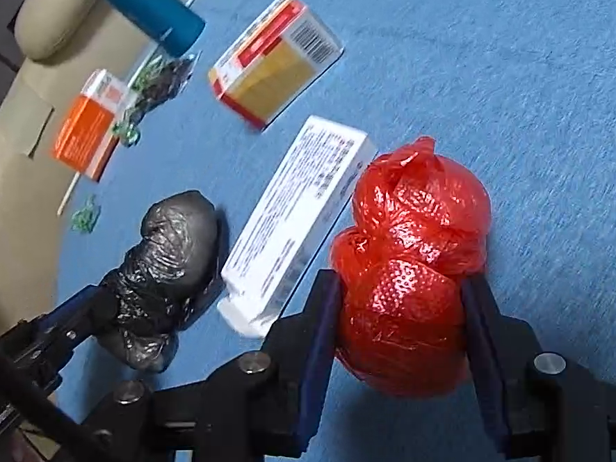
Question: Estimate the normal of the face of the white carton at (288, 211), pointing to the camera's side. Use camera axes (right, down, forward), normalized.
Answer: [-0.61, -0.35, -0.71]

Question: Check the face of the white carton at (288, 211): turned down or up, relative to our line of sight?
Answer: up

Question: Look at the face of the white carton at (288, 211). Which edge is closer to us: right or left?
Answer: the right edge

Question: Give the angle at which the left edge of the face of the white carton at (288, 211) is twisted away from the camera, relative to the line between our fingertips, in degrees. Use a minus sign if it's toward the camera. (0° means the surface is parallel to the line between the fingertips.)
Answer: 27

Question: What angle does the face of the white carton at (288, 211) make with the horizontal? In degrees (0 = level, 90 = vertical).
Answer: 2 degrees

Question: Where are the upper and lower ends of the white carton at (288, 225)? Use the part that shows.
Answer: (347, 123) and (232, 329)

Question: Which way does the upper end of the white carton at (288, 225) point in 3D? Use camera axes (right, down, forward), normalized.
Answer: [0.49, -0.87, 0.01]

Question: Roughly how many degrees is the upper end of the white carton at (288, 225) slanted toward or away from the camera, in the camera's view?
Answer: 0 degrees

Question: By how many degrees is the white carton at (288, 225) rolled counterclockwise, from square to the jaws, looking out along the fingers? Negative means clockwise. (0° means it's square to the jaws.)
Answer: -31

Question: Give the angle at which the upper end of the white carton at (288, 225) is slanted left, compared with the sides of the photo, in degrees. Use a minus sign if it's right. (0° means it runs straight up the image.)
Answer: -29

